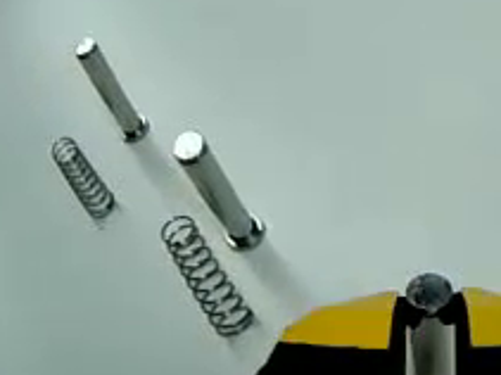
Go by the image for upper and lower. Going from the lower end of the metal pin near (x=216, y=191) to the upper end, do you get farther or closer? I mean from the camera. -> Closer.
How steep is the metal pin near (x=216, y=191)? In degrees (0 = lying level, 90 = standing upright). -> 89 deg.
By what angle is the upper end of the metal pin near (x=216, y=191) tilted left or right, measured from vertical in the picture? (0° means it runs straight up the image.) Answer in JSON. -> {"direction": "left", "degrees": 32}
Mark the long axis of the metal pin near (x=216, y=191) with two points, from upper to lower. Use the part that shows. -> (x=182, y=133) and (x=253, y=247)
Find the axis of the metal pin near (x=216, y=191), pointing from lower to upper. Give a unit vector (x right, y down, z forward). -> (-0.30, -0.56, -0.77)
